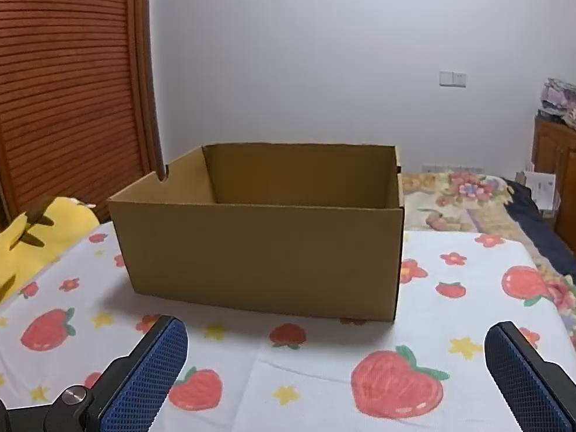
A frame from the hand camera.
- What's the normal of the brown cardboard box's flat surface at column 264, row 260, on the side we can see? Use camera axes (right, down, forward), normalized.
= [-0.24, 0.45, -0.86]
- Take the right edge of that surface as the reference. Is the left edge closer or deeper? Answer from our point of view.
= Deeper.
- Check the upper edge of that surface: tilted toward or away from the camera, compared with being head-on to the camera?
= Toward.
